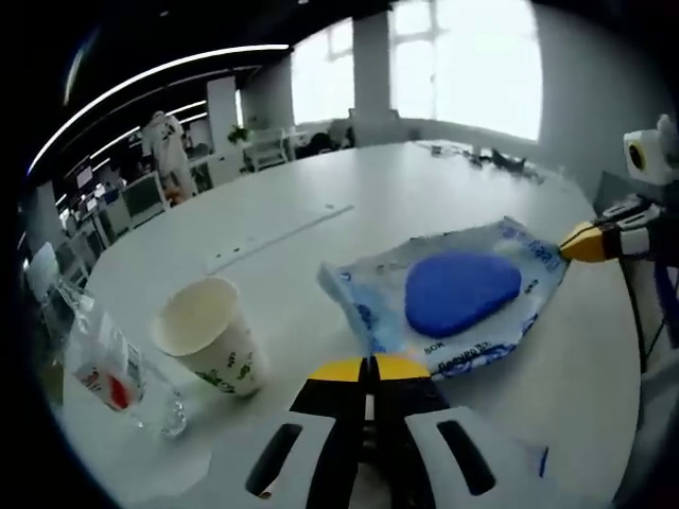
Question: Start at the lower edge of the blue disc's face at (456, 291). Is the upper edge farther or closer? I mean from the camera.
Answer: Farther.

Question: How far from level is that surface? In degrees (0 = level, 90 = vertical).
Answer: 8°.

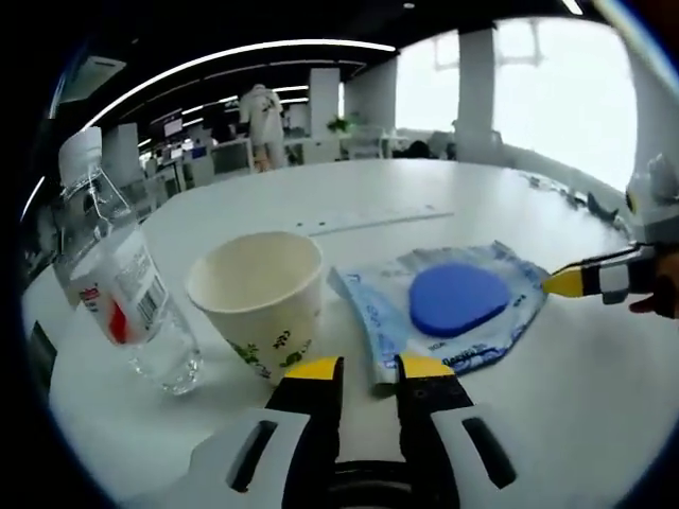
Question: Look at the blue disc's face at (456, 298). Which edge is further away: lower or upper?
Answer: The upper edge.

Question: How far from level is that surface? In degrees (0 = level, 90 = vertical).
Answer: 3°.

